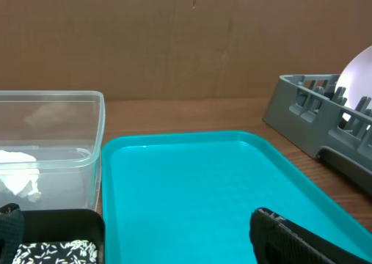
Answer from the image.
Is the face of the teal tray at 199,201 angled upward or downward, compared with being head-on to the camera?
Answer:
up
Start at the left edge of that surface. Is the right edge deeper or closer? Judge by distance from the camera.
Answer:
deeper
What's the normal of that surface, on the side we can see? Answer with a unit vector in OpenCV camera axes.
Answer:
[0.14, -0.86, -0.50]
